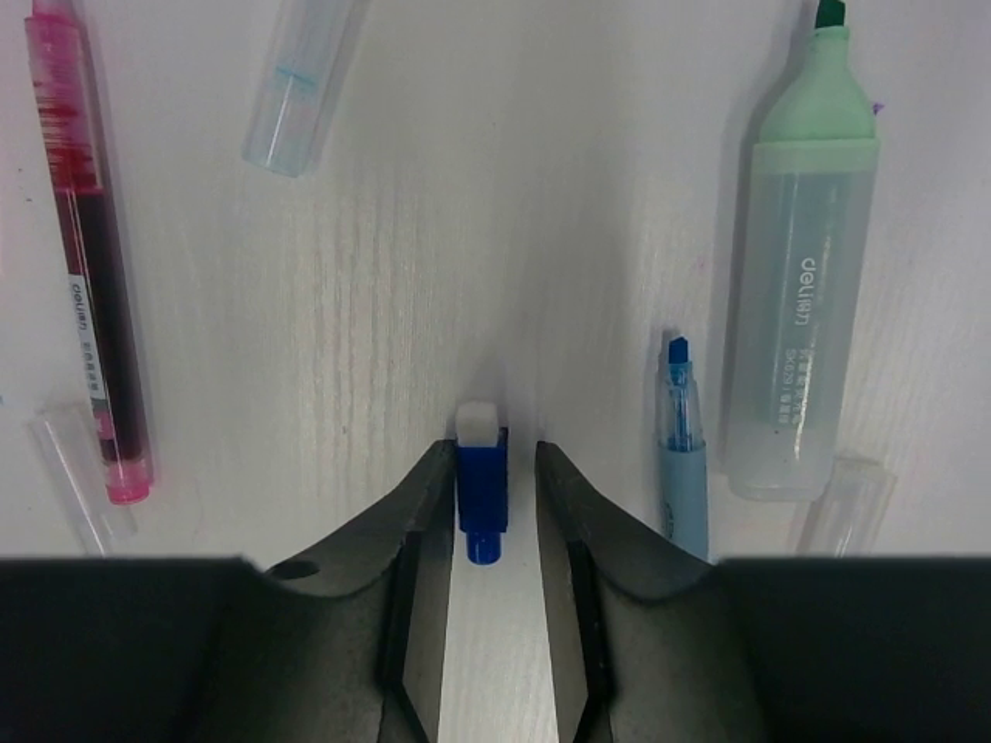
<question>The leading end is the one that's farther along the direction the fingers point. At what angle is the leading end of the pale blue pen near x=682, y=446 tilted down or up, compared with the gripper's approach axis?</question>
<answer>51° up</answer>
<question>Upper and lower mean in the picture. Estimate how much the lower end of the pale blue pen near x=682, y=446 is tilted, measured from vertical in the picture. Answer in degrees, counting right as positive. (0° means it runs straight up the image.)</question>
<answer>3</answer>
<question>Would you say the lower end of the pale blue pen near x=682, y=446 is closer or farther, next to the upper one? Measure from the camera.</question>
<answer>farther</answer>
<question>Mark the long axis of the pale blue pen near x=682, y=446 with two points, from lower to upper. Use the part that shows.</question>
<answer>x=689, y=559 and x=676, y=338</answer>
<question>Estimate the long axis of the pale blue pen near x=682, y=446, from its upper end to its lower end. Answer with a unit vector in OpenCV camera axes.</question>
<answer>(0.12, 0.98, 0.18)</answer>
